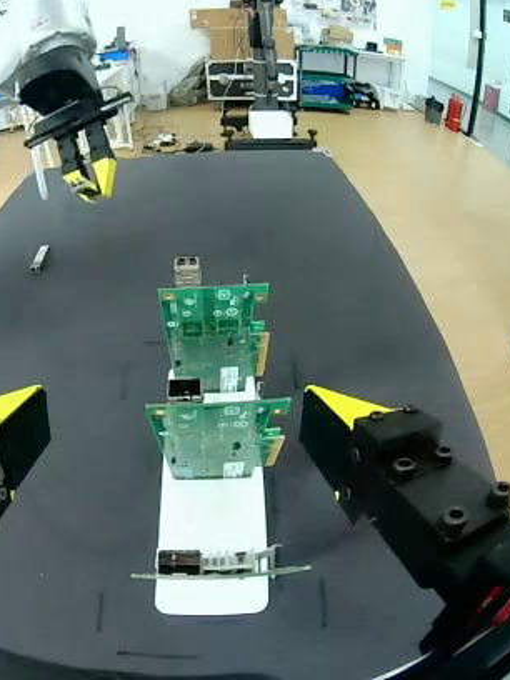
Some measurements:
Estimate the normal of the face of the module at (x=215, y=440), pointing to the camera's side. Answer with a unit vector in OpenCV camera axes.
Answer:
[0.10, 0.79, -0.60]
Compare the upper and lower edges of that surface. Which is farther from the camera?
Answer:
The lower edge
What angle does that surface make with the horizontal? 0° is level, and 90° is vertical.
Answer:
90 degrees
